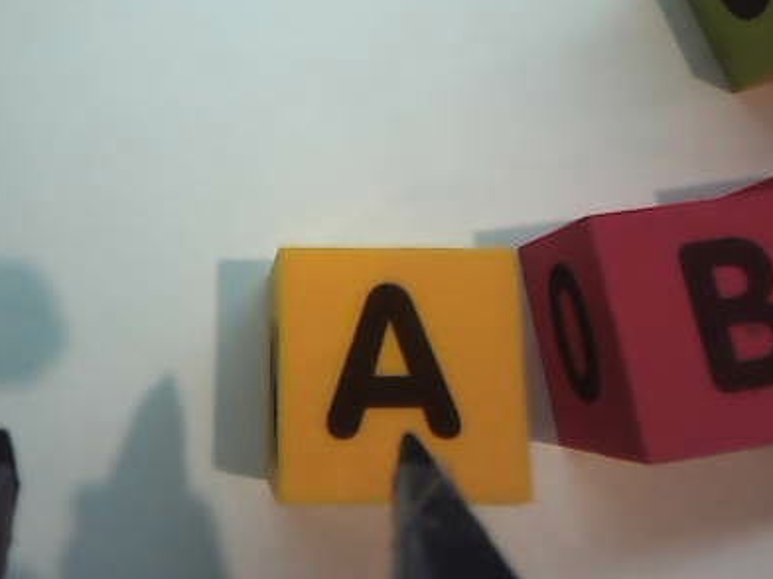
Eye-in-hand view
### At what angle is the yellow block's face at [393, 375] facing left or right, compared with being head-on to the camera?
Right by 9°

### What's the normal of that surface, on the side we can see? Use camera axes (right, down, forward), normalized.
x=0.15, y=-0.09, z=-0.98

